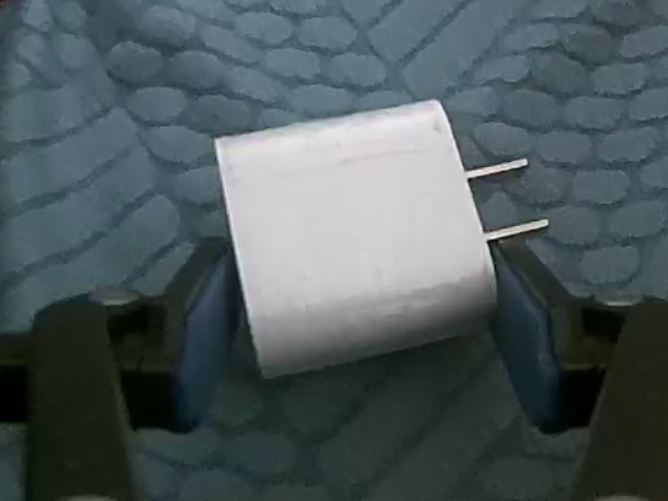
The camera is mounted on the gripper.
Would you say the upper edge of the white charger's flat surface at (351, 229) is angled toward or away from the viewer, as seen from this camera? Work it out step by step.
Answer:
Normal (right, down, forward): x=-0.04, y=-0.25, z=-0.97
Result: Away.
